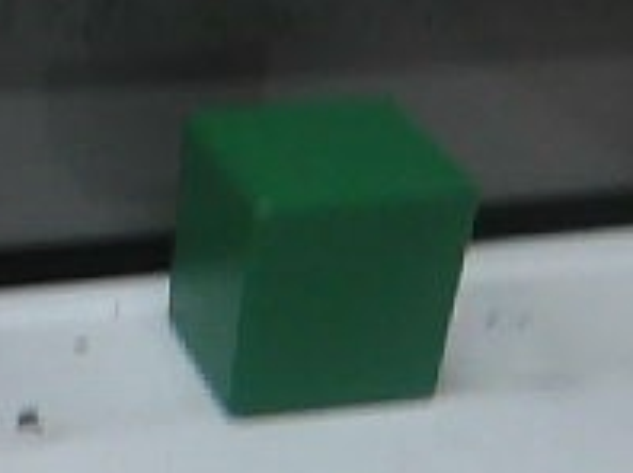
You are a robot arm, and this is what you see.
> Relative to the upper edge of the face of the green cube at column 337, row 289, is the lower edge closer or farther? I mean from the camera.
farther
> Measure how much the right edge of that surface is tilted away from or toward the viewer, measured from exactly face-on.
away by 22 deg
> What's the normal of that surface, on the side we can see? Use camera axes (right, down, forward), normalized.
x=0.32, y=0.42, z=-0.85
